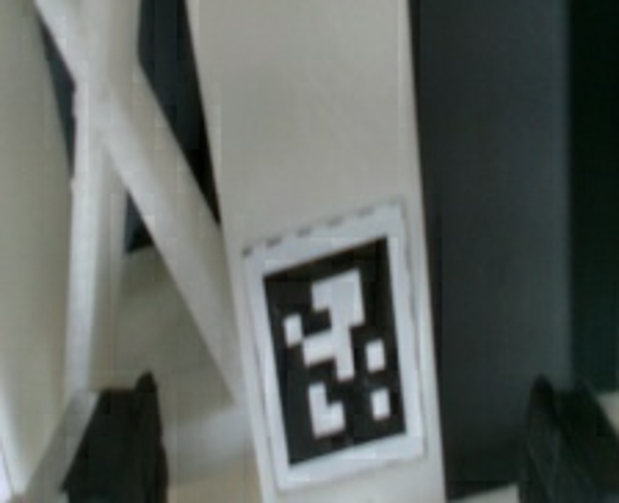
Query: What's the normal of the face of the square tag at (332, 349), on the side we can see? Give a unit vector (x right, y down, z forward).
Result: [-0.03, 0.34, -0.94]
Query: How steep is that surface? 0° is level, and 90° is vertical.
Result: 2°
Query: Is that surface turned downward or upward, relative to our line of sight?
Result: down
